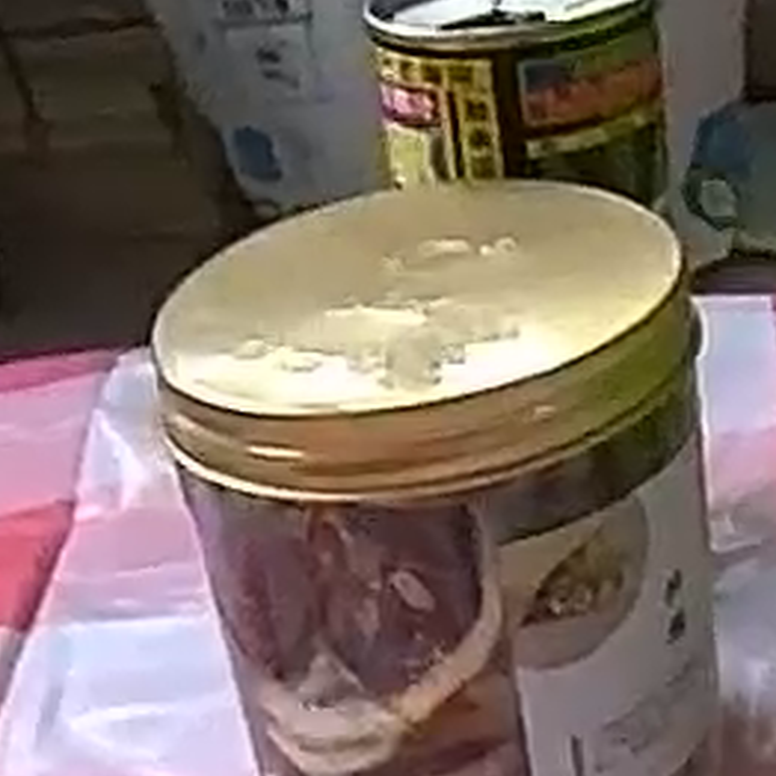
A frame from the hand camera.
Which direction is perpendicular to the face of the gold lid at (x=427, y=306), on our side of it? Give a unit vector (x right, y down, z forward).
x=-0.16, y=-0.86, z=-0.49
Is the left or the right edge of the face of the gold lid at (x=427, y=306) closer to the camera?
right
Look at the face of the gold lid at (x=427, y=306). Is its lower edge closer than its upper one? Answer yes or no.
yes
